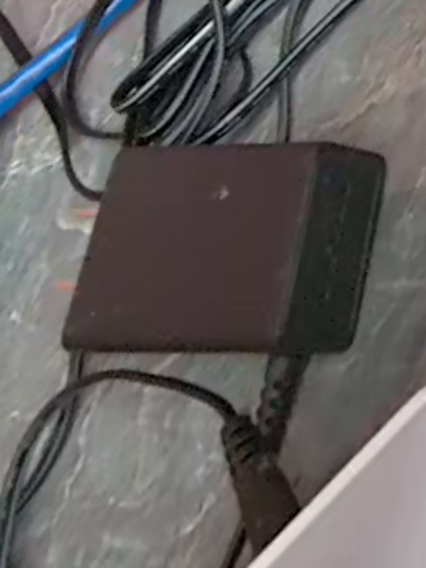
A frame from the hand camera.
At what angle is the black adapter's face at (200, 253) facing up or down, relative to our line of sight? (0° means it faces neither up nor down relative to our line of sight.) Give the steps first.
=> Normal (right, down, forward): x=-0.61, y=-0.12, z=-0.78
Result: 10° up
